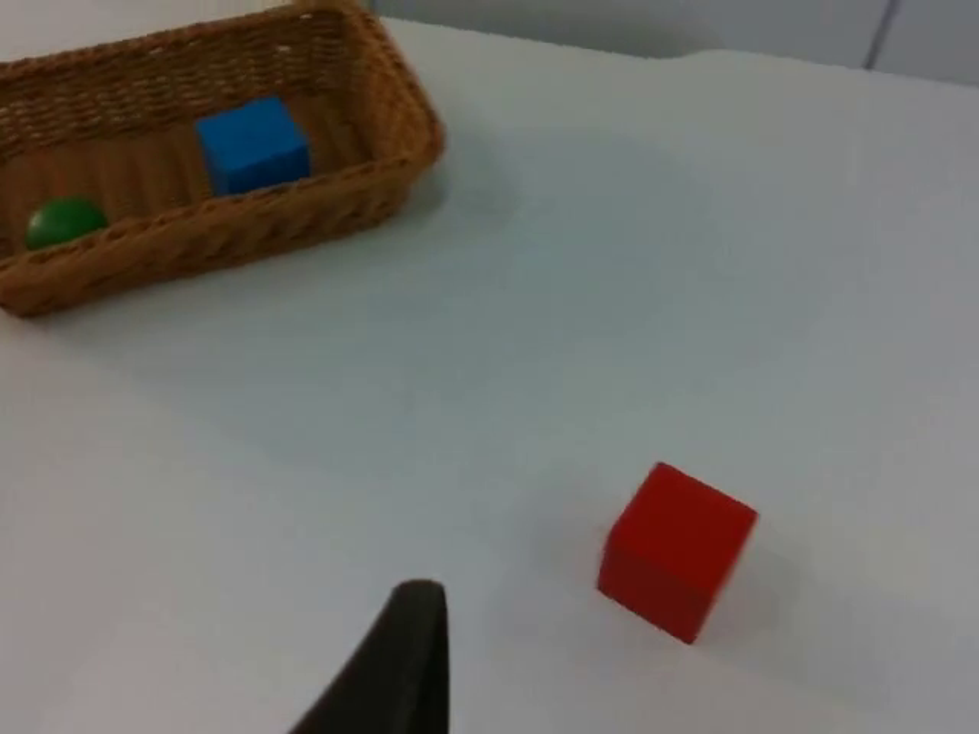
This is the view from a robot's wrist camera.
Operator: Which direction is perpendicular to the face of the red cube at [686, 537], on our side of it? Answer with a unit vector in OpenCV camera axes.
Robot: (-0.02, -0.64, -0.76)
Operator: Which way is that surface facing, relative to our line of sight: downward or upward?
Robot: up
